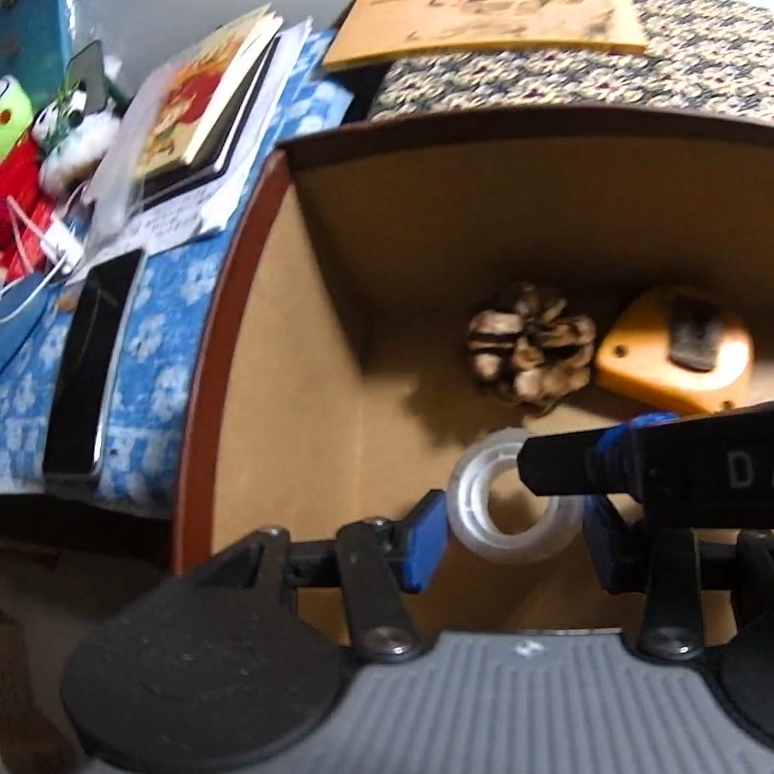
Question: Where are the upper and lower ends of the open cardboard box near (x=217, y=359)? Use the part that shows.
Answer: (x=286, y=153) and (x=188, y=575)

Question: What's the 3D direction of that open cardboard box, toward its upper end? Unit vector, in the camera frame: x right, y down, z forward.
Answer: (0.10, -0.94, 0.33)

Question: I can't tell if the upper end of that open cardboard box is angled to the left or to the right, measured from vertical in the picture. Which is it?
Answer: Right.

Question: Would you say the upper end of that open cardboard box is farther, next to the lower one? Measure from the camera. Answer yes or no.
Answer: Yes.

